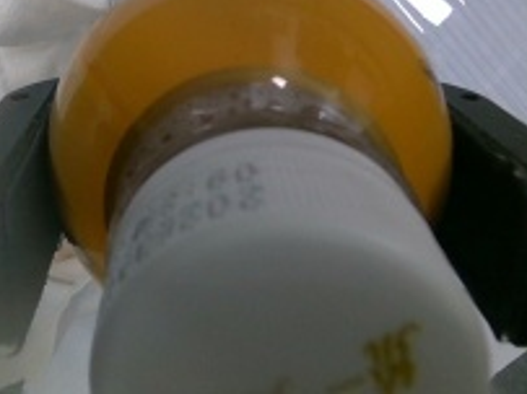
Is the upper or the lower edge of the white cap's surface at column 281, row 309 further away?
the lower edge
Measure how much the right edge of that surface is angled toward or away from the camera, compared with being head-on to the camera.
7 deg away from the camera
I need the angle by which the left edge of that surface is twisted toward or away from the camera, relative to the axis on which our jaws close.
3 deg away from the camera
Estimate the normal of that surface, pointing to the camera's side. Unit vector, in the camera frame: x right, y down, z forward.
x=0.08, y=0.32, z=-0.94
